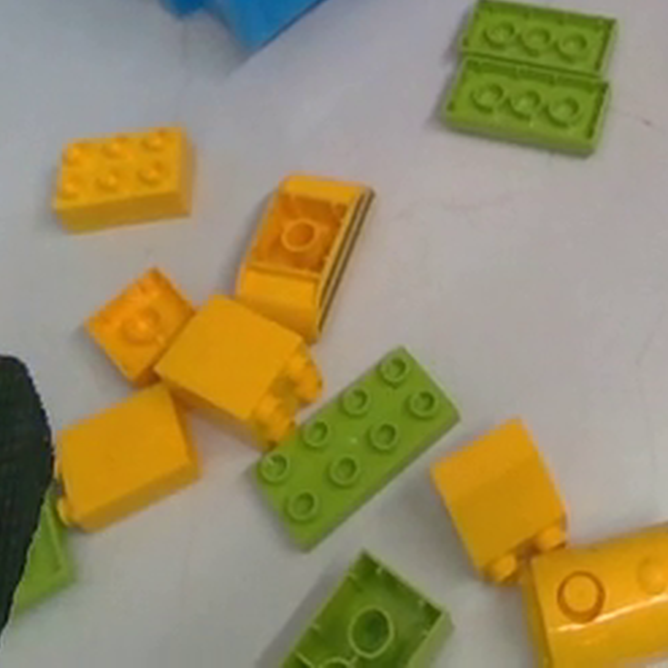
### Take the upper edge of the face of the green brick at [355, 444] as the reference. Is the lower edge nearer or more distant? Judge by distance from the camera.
nearer

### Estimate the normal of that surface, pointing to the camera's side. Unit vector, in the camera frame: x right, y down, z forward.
(-0.20, -0.45, -0.87)

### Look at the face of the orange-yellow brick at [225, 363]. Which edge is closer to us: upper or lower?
lower

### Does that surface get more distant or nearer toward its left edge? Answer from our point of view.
more distant

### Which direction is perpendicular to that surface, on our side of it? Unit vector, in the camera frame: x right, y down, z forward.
(-0.22, -0.40, -0.89)

